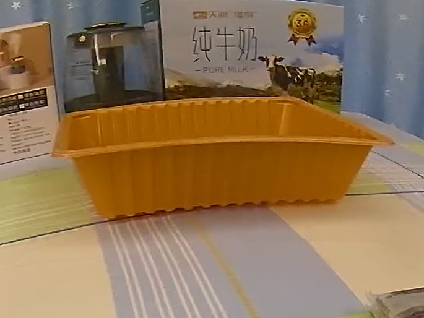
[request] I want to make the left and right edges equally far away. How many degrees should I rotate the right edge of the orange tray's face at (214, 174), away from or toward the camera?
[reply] Turn it toward the camera by 17°.
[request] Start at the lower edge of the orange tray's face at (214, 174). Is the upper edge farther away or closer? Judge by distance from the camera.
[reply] Closer.
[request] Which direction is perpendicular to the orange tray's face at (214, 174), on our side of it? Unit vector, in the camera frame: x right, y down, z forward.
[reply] x=0.22, y=0.59, z=-0.78
